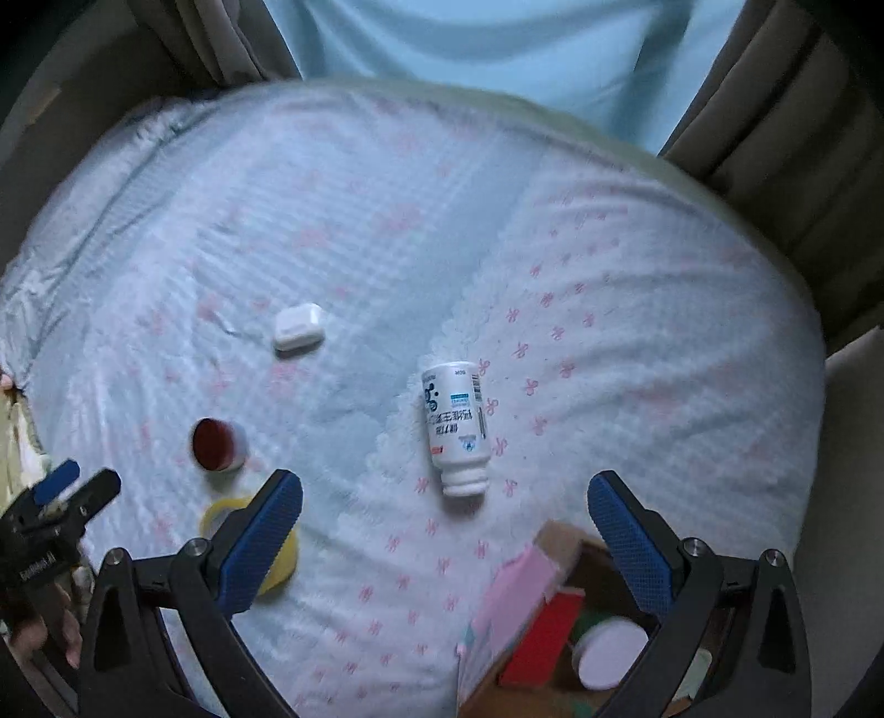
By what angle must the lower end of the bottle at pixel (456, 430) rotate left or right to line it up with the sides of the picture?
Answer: turn it left by 8 degrees
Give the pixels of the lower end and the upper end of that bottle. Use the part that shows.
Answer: (465, 498) and (446, 363)
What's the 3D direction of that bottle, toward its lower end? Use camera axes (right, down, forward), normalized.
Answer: (0.14, 0.97, -0.22)
